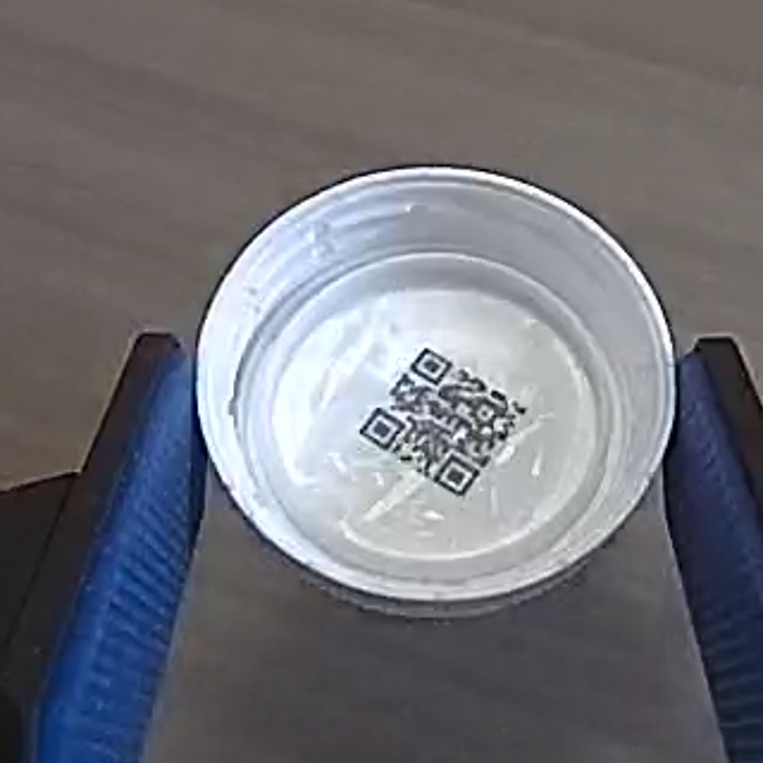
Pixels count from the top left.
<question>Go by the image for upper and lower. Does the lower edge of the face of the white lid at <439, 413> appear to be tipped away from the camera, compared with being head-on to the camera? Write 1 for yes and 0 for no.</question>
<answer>0</answer>
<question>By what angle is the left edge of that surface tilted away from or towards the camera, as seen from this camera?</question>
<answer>2 deg away</answer>
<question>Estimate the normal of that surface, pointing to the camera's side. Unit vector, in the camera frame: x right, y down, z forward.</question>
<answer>[-0.06, -0.39, -0.92]</answer>
